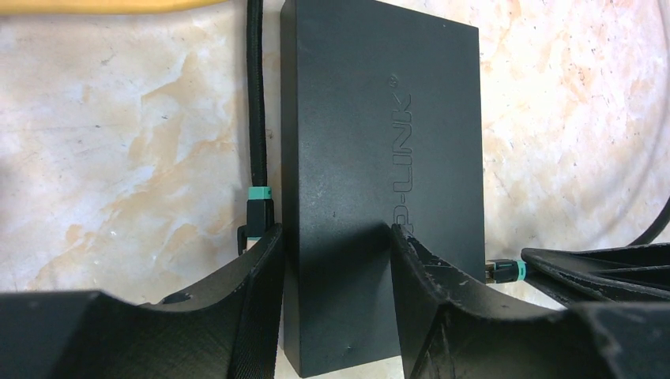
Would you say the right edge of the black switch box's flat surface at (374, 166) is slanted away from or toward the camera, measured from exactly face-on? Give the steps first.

Normal (right, down, forward): (0.38, -0.02, -0.92)
Result: away

